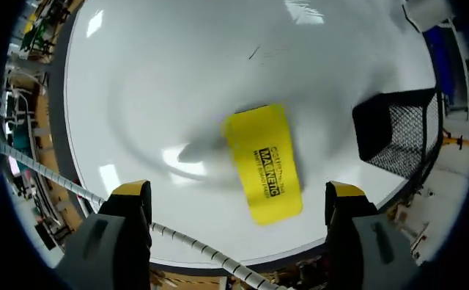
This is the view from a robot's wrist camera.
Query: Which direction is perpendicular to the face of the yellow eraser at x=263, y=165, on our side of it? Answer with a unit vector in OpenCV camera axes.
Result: [-0.04, 0.20, -0.98]
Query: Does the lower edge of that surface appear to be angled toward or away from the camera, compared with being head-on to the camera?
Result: away from the camera
